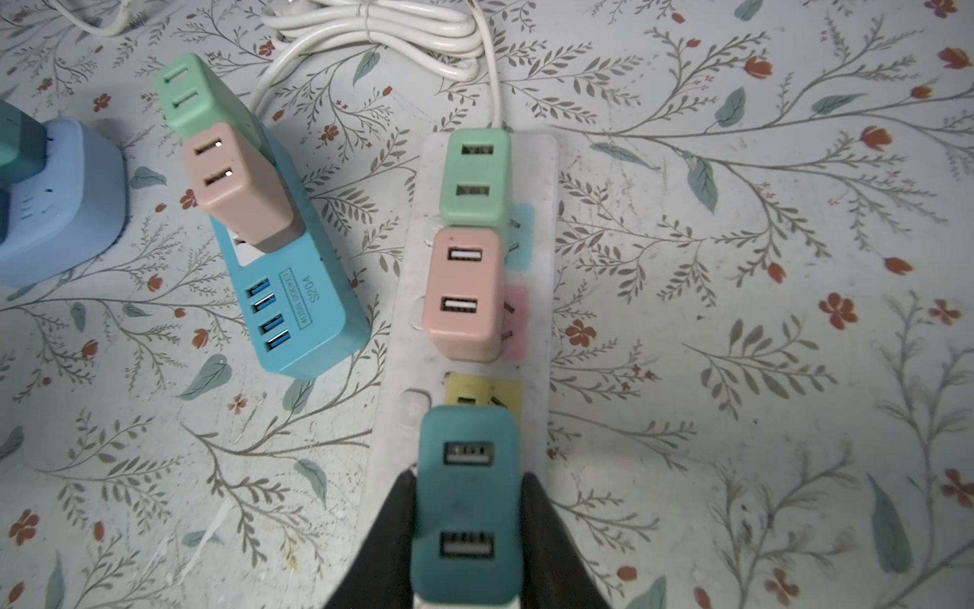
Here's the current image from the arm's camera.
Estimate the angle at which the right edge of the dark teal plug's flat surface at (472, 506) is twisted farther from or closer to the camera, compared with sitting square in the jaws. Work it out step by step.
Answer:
Normal (right, down, forward): [0.03, -0.33, -0.94]
Line between the fingertips: [1.00, 0.00, 0.06]
Result: closer to the camera by 2 degrees
